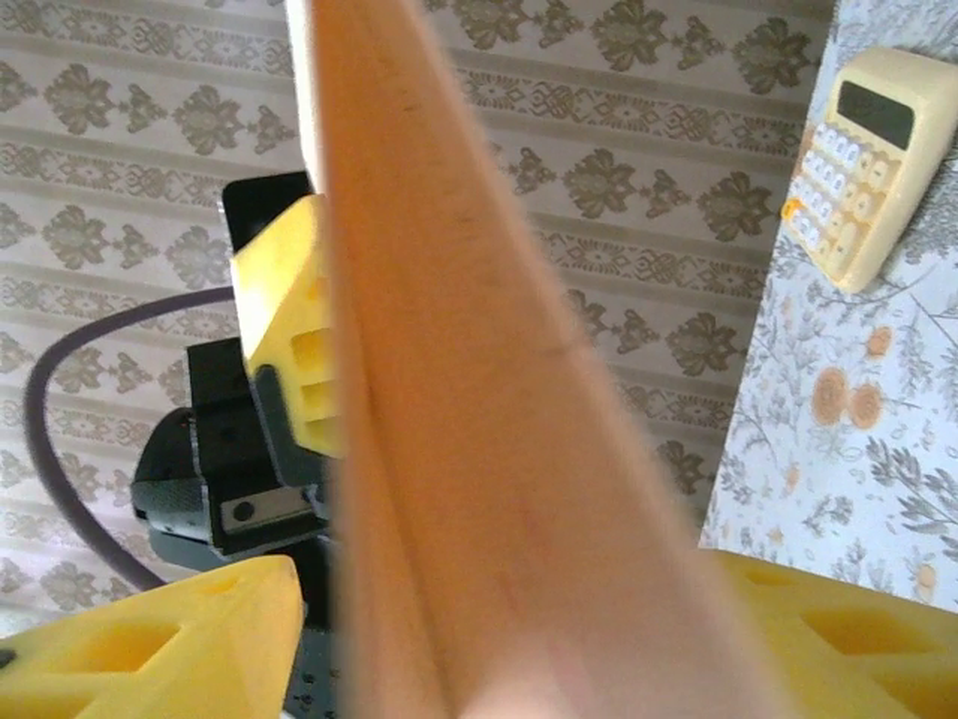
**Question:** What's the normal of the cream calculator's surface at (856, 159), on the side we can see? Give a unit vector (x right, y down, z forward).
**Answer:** x=-0.99, y=-0.17, z=0.00

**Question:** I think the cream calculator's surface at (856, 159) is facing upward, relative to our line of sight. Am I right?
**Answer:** yes

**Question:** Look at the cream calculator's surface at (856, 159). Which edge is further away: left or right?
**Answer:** left

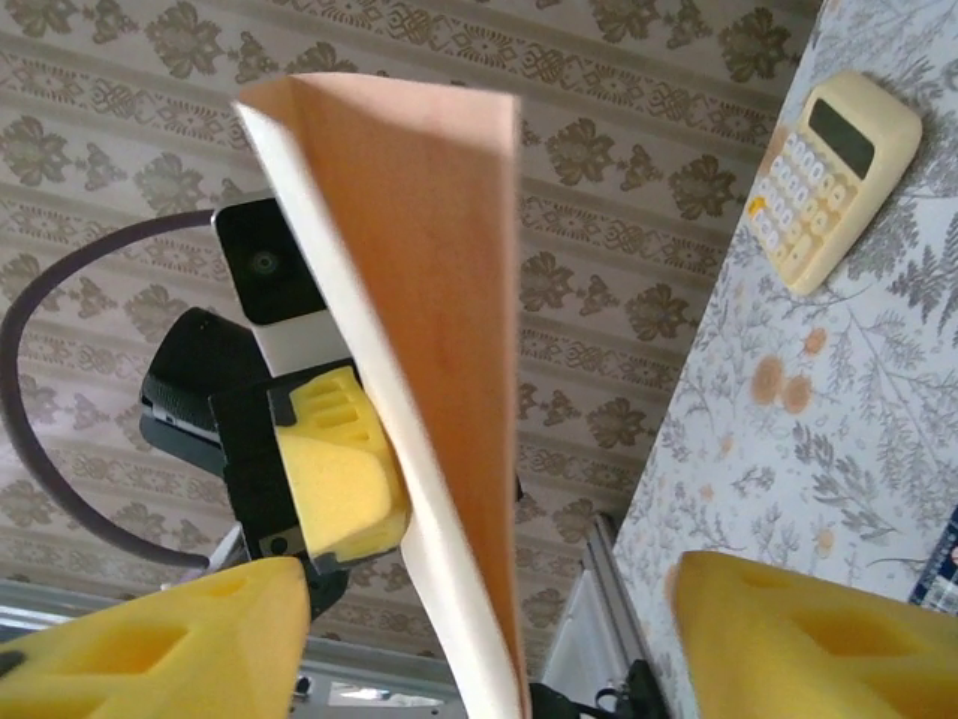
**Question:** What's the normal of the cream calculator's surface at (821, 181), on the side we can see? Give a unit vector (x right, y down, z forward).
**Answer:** x=-0.97, y=-0.22, z=-0.14

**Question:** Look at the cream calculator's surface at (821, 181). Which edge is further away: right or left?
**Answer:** left

